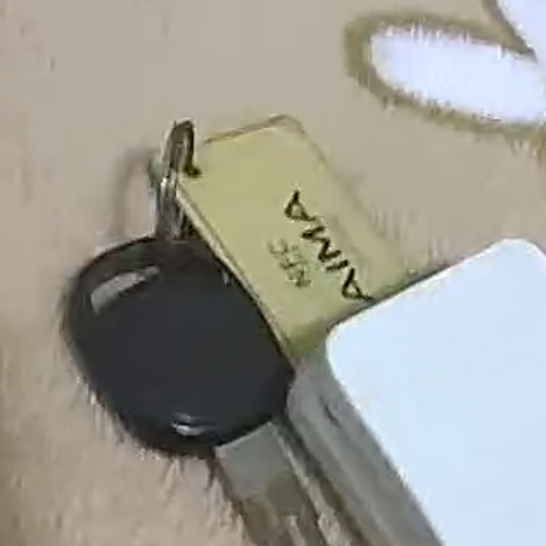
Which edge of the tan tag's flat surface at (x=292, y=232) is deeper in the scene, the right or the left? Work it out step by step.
Normal (right, down, forward): [0.33, -0.58, -0.74]
Result: right

